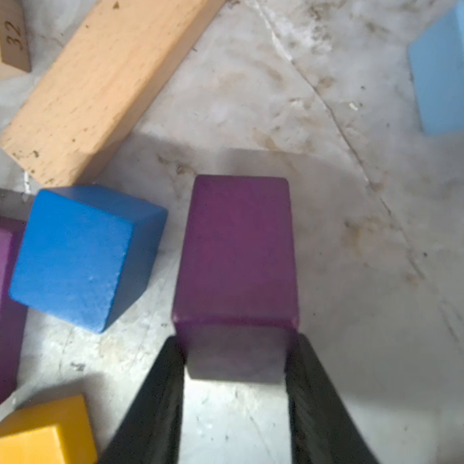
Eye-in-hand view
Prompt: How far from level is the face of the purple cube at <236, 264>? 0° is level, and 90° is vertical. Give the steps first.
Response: Normal (right, down, forward): x=0.03, y=-0.54, z=-0.84
Up: x=-0.12, y=0.16, z=-0.98
Result: 43°.

